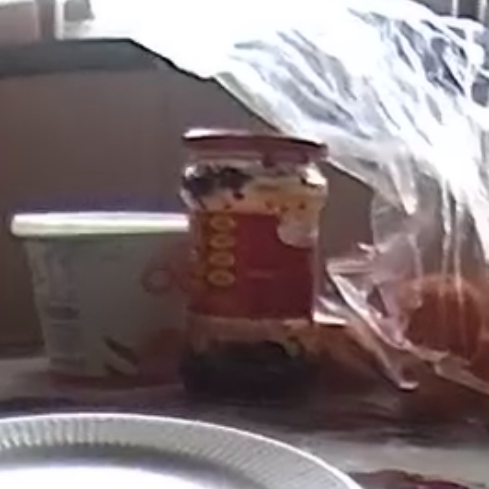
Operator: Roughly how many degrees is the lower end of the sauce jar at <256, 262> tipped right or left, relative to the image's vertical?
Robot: Right by 1 degree
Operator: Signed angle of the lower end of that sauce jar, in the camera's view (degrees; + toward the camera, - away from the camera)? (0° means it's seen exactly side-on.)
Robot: -5
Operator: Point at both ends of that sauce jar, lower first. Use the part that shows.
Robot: <257, 396> and <254, 130>
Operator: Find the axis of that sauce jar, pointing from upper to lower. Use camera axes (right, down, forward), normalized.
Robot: [0.00, 1.00, 0.07]
